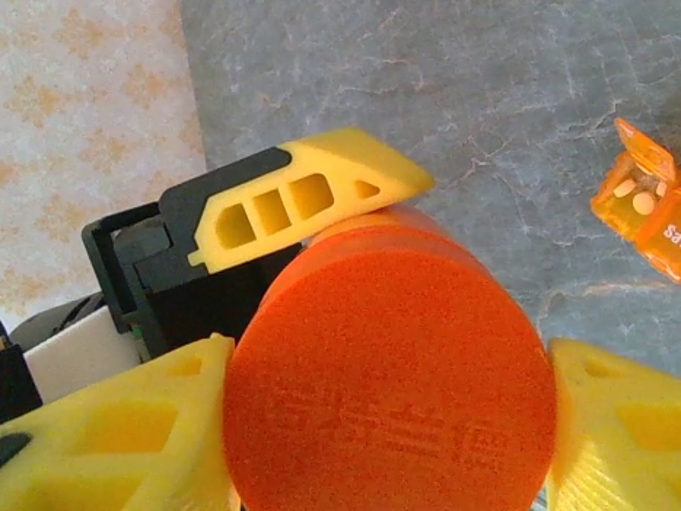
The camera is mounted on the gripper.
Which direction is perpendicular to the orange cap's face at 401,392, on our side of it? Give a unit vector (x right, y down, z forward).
[-0.05, 0.16, -0.99]

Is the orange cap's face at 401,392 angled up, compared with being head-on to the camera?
No.

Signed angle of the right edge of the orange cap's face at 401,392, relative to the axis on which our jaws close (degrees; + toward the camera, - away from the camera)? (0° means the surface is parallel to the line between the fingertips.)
-3

